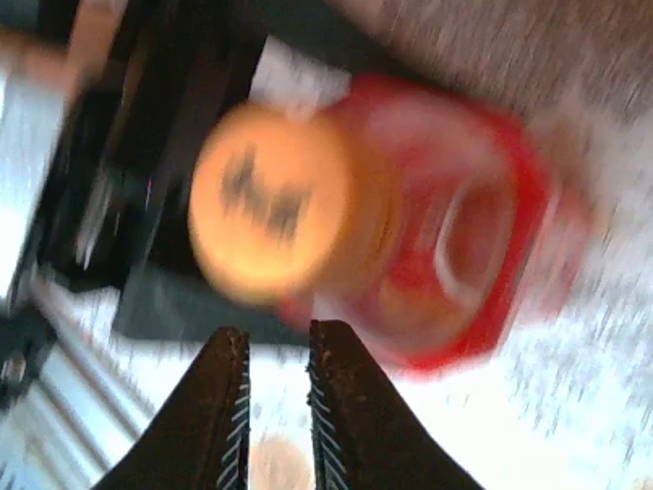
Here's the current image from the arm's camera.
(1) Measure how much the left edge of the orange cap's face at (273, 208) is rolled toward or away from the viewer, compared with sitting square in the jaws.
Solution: 24 deg away from the viewer.
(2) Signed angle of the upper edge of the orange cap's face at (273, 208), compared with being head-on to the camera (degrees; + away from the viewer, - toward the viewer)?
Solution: 3
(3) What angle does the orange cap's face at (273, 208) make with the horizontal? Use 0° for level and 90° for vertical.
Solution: 5 deg.
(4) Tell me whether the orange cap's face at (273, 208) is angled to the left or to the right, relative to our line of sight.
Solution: To the left.
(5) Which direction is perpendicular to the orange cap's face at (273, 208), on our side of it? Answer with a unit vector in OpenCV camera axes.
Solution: (-0.34, 0.00, -0.94)
